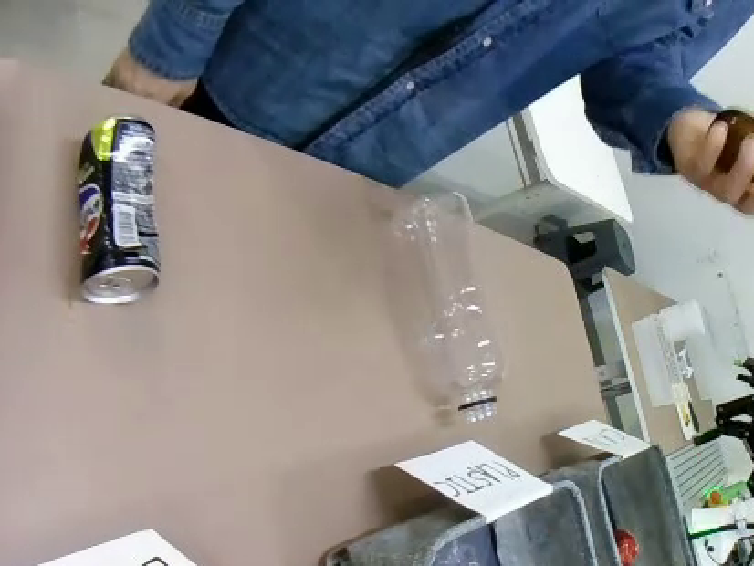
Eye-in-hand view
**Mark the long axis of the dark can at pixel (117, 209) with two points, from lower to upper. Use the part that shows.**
(124, 302) and (117, 116)

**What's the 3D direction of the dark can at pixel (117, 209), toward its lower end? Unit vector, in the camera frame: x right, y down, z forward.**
x=0.19, y=0.94, z=-0.27

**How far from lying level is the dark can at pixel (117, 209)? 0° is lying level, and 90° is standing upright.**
2°.

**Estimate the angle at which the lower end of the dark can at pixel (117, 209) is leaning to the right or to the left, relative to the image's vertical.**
Right by 2°.

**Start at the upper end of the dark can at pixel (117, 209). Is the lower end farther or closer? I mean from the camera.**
Closer.

